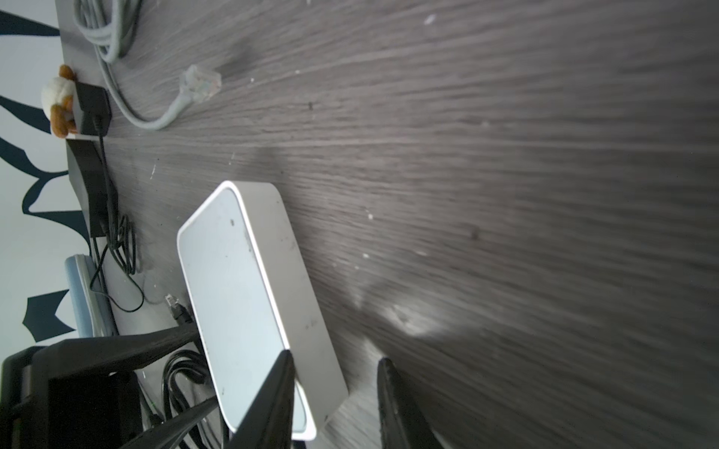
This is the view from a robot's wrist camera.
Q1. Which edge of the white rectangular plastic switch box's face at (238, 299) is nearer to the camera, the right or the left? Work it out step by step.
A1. Normal (right, down, forward): [-0.52, 0.09, -0.85]
Result: The right edge

